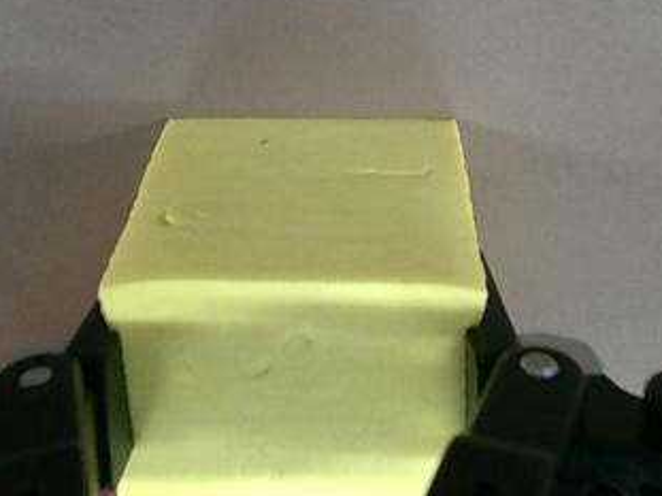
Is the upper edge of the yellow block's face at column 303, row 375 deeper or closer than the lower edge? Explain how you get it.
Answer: Normal (right, down, forward): [-0.01, 0.48, -0.88]
Result: closer
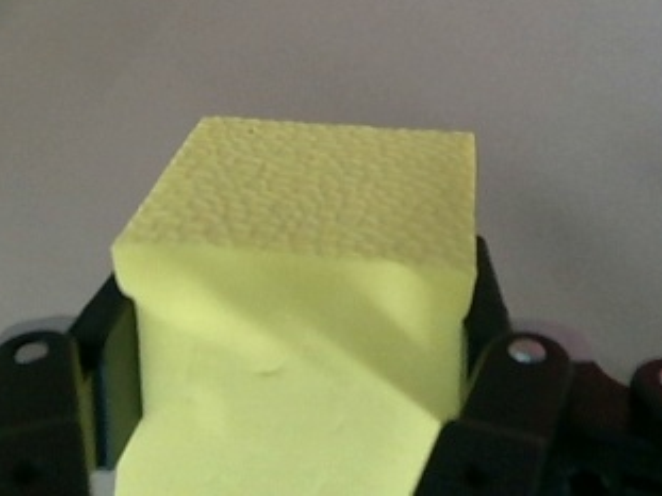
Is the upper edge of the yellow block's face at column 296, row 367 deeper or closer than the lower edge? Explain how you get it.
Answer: Normal (right, down, forward): [-0.15, 0.48, -0.87]
Result: closer
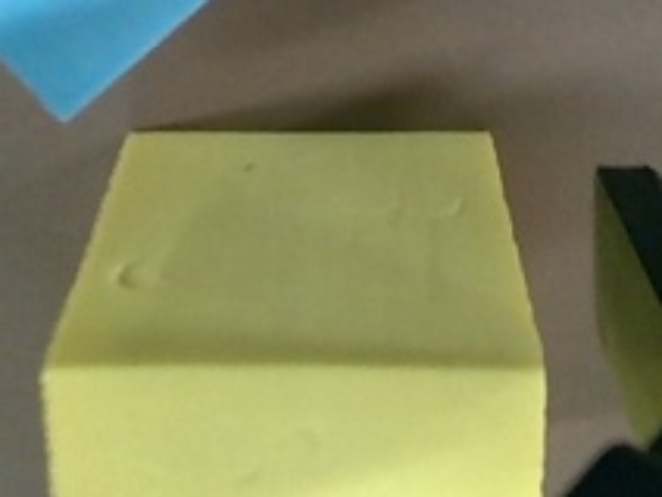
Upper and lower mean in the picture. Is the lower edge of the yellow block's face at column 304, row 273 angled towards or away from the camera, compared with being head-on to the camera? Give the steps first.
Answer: Normal (right, down, forward): [0.01, -0.80, -0.59]
Result: towards the camera
